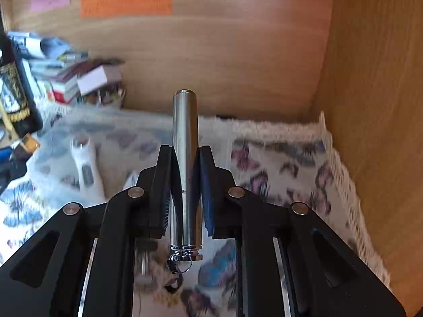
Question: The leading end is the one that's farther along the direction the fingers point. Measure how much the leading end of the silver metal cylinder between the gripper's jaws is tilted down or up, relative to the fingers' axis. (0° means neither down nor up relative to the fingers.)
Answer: Up by 44°.

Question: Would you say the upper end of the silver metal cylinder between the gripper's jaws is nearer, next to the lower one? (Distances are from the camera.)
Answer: Nope.

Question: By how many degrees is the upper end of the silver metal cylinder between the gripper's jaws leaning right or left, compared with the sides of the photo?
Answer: Left by 1°.

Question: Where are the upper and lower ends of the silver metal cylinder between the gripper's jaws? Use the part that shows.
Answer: (185, 90) and (189, 261)

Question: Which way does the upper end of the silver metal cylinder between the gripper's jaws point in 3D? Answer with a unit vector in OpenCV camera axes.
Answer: x=-0.07, y=-0.96, z=0.27

